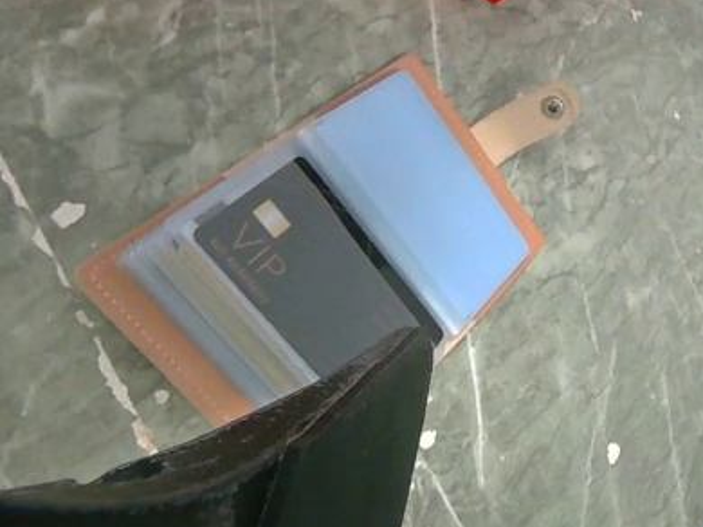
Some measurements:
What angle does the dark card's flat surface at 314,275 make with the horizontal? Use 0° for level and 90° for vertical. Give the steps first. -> Normal (right, down, forward): [0.57, -0.29, -0.77]
Up: [0.46, -0.20, -0.86]
Result: 10 deg
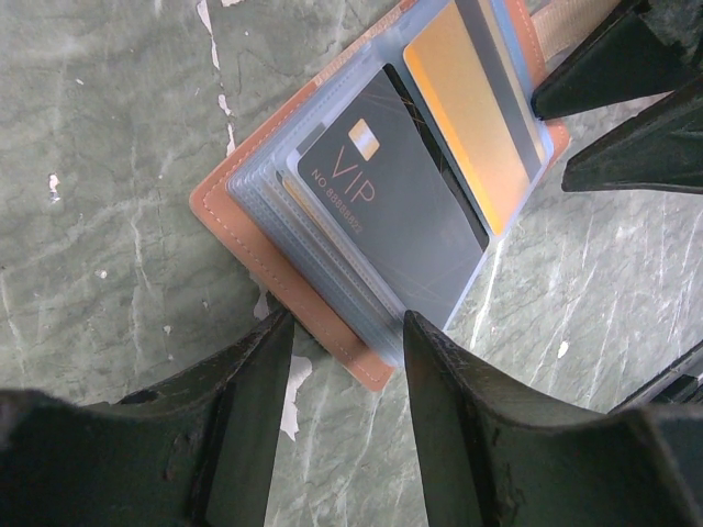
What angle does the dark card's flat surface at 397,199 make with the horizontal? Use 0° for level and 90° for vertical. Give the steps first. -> Normal (right, down, forward): [0.62, 0.09, -0.78]
Up: [0.53, 0.18, -0.83]
Result: 8 deg
